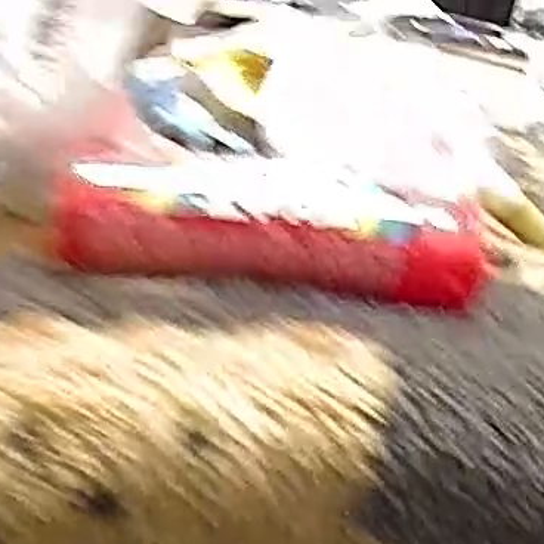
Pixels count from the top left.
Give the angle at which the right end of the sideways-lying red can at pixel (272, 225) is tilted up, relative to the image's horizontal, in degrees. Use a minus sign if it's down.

-7

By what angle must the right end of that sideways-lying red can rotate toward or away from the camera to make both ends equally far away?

Turn it 8 deg toward the camera.

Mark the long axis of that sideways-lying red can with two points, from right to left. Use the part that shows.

(490, 265) and (51, 212)

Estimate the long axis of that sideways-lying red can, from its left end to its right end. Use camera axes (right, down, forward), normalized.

[0.98, 0.13, 0.13]

